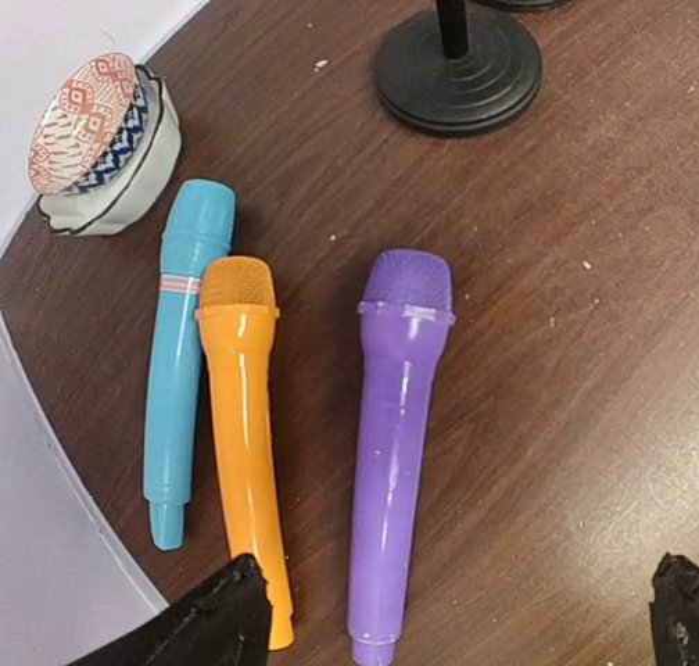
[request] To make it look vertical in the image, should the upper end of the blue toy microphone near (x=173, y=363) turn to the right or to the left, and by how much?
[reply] turn it 6 deg to the left
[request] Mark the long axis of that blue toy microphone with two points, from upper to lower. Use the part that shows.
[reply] (x=205, y=180) and (x=168, y=550)
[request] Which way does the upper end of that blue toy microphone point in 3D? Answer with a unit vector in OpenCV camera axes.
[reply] (0.15, -0.99, 0.00)
